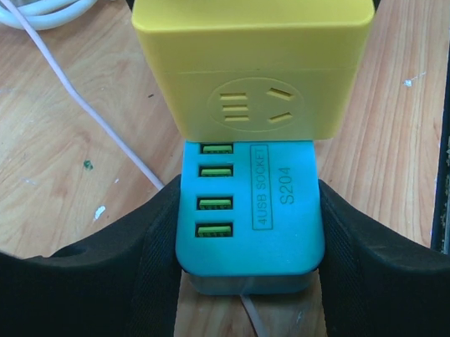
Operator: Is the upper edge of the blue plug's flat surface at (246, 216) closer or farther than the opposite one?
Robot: farther
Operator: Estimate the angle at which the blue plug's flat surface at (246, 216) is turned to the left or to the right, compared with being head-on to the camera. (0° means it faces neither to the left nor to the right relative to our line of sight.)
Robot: left by 2°
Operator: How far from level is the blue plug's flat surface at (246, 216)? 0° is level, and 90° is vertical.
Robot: 1°
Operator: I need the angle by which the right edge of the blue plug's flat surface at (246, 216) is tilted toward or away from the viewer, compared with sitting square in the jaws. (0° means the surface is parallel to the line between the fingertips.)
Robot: 0°
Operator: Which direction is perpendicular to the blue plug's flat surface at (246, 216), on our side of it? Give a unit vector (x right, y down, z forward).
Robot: x=-0.08, y=-0.43, z=-0.90
